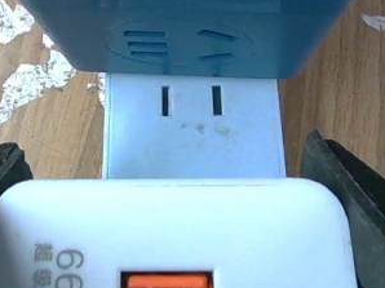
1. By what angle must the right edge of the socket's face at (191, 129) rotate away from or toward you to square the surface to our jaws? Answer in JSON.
{"turn": "away", "degrees": 2}
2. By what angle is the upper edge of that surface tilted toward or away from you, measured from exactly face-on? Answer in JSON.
{"direction": "away", "degrees": 8}
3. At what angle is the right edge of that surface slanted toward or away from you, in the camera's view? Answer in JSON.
{"direction": "away", "degrees": 1}
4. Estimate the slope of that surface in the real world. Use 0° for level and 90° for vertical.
1°
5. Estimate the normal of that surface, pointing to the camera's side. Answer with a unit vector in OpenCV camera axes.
(0.01, -0.11, -0.99)
